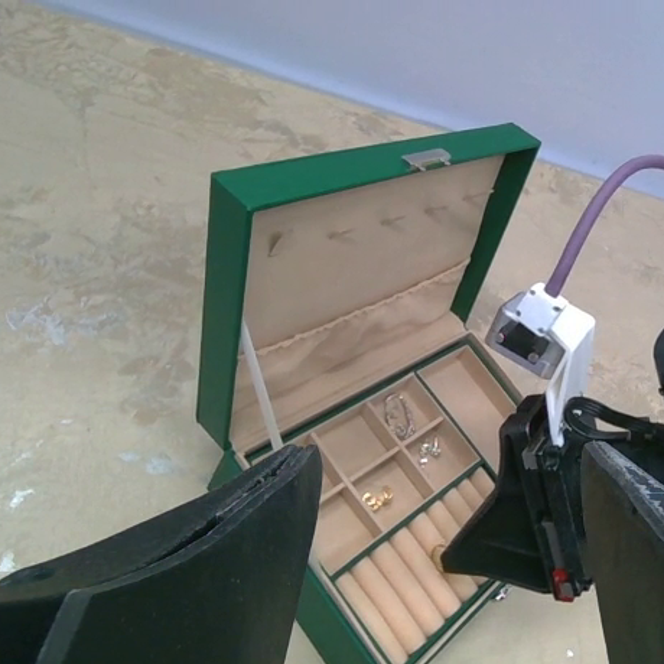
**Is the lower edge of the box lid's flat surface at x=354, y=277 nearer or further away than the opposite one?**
Further away.

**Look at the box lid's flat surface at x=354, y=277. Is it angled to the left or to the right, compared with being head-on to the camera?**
Right.

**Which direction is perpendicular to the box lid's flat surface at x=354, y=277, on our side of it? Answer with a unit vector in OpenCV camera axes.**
x=0.64, y=0.56, z=-0.52

